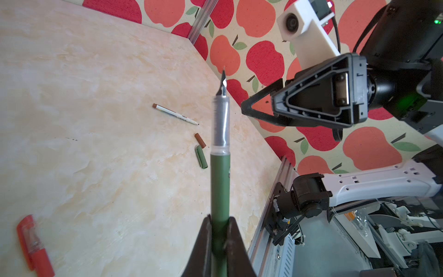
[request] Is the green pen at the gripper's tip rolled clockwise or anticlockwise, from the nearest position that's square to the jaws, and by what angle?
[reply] 2 degrees clockwise
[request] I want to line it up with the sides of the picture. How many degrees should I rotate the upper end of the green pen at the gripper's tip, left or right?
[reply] turn it 1 degree left
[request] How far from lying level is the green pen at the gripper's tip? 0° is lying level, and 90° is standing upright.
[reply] 33 degrees
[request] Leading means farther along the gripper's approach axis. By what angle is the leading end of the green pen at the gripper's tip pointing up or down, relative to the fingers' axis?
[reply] 61 degrees up
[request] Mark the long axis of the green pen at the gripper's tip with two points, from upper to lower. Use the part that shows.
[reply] column 222, row 69 and column 217, row 276
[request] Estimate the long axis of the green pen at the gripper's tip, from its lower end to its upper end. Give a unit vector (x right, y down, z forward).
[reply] (0.02, -1.00, 0.02)
